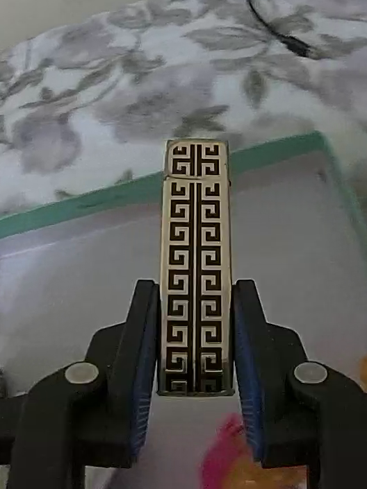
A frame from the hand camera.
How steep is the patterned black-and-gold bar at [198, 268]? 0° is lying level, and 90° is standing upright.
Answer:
5 degrees.
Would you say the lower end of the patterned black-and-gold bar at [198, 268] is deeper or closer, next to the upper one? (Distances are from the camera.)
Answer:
Closer.
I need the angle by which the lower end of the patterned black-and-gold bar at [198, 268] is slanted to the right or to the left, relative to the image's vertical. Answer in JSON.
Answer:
{"direction": "left", "degrees": 1}
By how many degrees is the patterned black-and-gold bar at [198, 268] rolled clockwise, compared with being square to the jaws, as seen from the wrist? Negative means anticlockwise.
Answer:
1
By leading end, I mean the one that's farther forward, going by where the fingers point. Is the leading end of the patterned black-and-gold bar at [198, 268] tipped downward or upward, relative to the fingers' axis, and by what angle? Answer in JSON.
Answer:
{"direction": "up", "degrees": 47}
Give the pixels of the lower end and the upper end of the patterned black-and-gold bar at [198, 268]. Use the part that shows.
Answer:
[197, 395] and [199, 139]
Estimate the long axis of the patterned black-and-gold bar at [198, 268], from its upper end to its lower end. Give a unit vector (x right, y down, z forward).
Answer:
x=-0.02, y=0.94, z=-0.33
